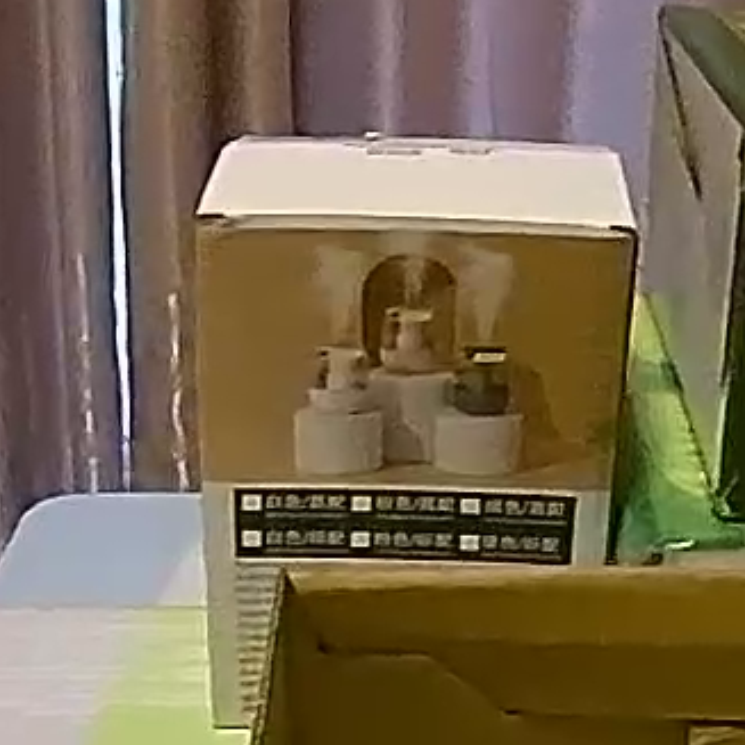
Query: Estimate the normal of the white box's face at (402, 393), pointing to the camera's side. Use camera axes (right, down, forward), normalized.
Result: [-0.05, 0.30, -0.95]
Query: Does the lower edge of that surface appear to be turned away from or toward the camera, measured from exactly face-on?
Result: Away from the camera
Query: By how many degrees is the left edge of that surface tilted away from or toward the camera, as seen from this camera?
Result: Away from the camera by 2 deg
